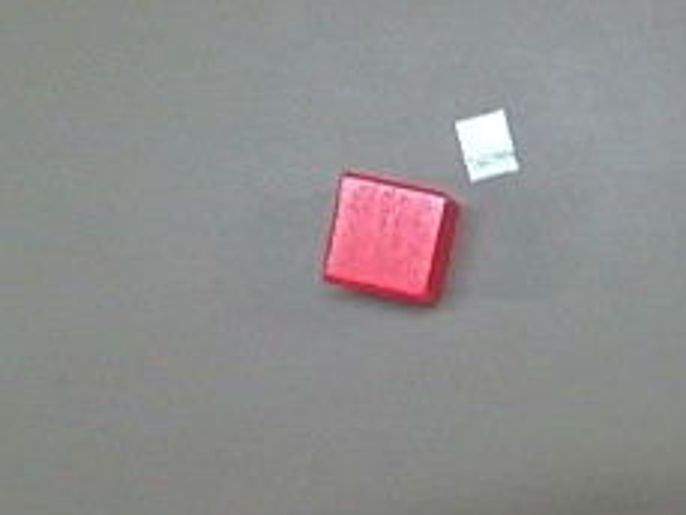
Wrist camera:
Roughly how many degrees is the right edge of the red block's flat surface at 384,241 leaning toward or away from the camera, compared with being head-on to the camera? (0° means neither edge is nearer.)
8 degrees toward the camera.
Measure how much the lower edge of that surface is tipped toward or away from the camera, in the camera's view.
2 degrees toward the camera.
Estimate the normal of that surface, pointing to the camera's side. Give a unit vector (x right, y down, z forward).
(-0.17, -0.03, -0.99)
